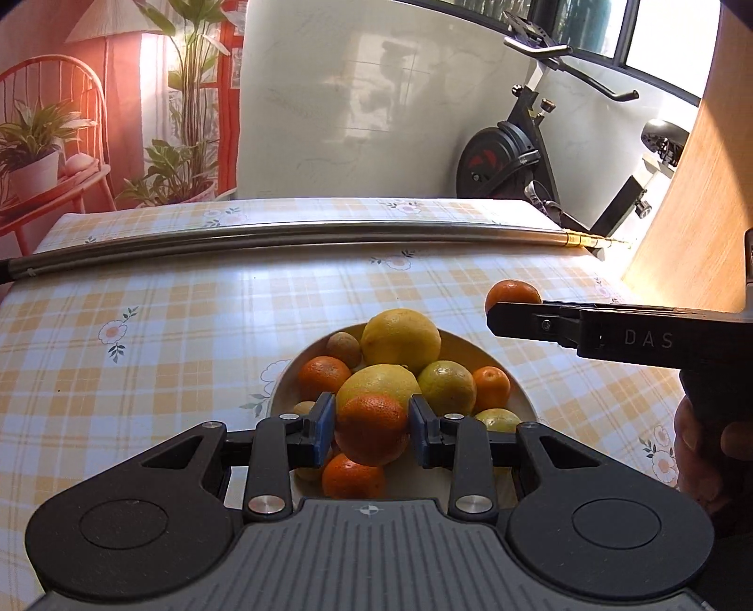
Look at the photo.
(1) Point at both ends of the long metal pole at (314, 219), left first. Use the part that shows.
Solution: (6, 257) and (628, 239)
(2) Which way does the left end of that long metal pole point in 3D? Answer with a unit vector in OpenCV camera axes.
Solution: (-0.95, 0.07, -0.32)
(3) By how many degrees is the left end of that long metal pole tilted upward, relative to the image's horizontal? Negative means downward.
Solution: -2
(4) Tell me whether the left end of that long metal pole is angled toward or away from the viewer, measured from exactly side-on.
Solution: toward
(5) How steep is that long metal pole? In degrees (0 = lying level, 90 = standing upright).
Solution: 0 deg
